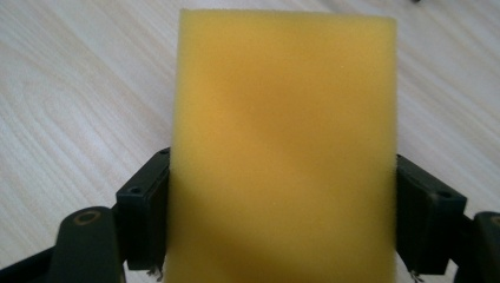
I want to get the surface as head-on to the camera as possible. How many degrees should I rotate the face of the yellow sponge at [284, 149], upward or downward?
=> turn it 3 deg upward
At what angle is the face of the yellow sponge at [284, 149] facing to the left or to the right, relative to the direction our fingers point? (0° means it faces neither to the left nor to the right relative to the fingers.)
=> 1 deg to the left
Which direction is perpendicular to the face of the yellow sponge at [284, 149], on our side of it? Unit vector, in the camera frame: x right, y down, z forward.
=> x=-0.01, y=0.02, z=-1.00
